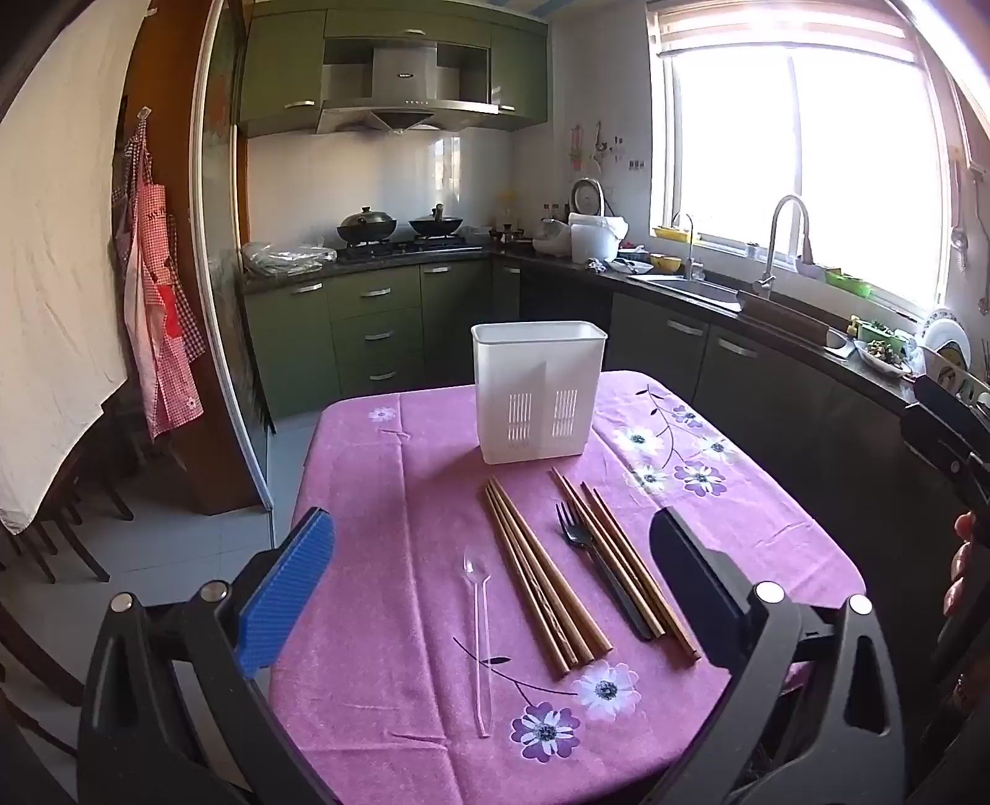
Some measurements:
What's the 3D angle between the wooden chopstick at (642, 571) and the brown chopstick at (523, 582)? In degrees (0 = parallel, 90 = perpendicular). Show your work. Ends: lower (695, 661); upper (585, 481)
Axis, upper to lower (right, down, forward): x=0.22, y=0.46, z=-0.86
Other ends: upper (484, 486); lower (563, 675)
Other axis, lower to upper: x=-0.27, y=-0.46, z=0.84
Result: 3°
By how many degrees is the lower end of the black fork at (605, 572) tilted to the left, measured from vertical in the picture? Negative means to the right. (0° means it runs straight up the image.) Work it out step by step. Ends: lower (650, 640); upper (558, 503)
Result: -34
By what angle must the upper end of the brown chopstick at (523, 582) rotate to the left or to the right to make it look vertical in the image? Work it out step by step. Ends: upper (484, 486); lower (563, 675)
Result: turn it right by 23°
